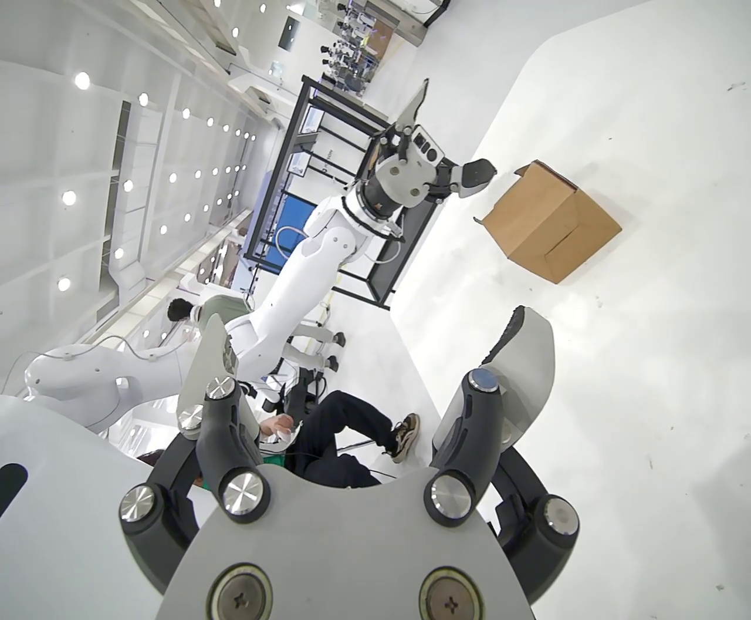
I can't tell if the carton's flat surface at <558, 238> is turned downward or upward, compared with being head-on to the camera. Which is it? downward
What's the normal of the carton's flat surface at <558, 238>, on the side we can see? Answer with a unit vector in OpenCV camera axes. (-0.02, 0.66, -0.75)
